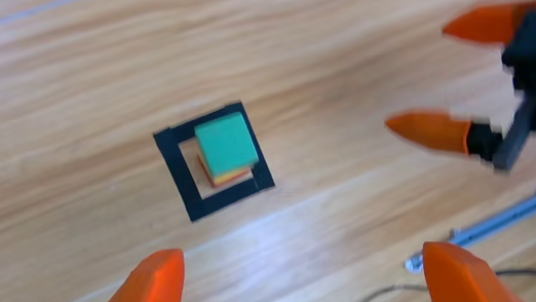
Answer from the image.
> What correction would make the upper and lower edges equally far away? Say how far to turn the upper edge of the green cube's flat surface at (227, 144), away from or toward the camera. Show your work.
Normal (right, down, forward): x=0.17, y=-0.16, z=-0.97
Result: Turn it 10 degrees toward the camera
